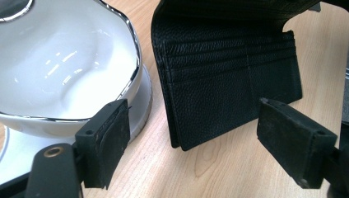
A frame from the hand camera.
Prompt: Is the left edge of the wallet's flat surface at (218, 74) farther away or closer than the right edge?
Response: closer

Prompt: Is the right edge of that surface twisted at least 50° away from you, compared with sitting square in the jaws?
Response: no

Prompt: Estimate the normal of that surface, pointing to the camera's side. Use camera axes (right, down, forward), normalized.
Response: x=0.45, y=-0.01, z=-0.89

